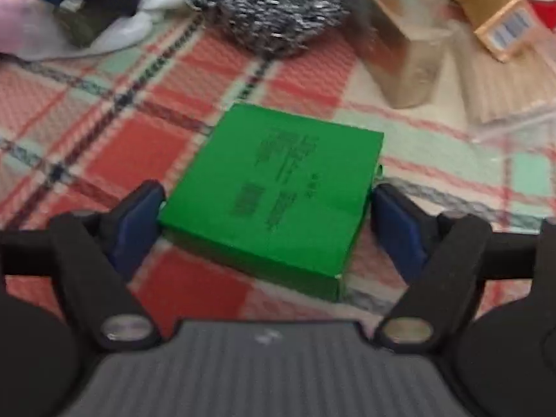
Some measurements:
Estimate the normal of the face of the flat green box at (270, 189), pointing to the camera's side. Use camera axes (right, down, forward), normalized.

[-0.04, -0.57, -0.82]

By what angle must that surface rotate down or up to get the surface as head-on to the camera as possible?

turn it 37° down

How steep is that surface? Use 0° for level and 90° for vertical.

2°

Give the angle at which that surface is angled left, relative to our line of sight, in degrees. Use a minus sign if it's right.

3

